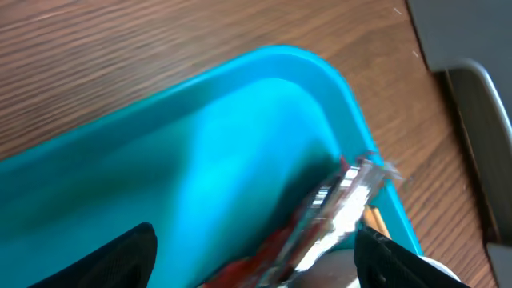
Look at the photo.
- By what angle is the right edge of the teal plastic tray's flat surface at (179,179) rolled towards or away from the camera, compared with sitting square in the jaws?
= 20 deg away from the camera
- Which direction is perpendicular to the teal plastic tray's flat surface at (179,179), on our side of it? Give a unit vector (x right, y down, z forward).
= x=0.33, y=-0.02, z=-0.94
